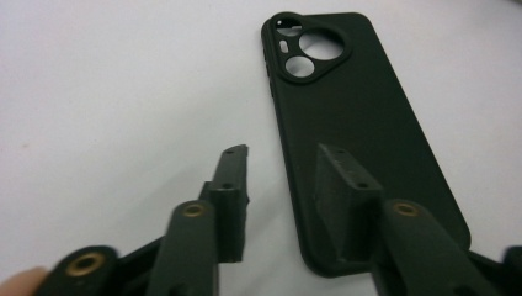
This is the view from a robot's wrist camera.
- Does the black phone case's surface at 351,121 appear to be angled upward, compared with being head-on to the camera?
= yes
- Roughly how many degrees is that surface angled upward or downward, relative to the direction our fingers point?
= 44° upward
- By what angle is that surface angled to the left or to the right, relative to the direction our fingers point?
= 3° to the right
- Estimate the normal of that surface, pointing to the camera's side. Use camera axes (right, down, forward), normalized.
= x=0.04, y=-0.45, z=-0.89
